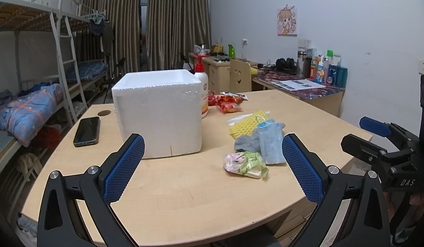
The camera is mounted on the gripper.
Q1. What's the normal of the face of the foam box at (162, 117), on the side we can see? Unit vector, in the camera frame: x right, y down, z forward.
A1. x=0.33, y=0.44, z=-0.83

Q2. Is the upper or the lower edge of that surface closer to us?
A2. The upper edge.

